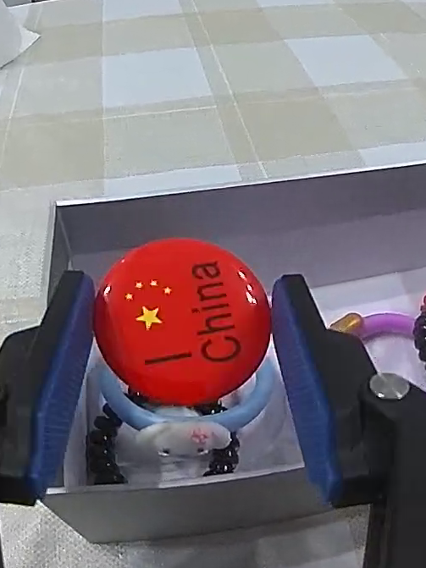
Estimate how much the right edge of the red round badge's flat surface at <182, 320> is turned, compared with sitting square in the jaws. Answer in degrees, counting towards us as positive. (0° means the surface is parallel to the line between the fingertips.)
3
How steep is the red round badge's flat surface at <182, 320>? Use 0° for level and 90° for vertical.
15°
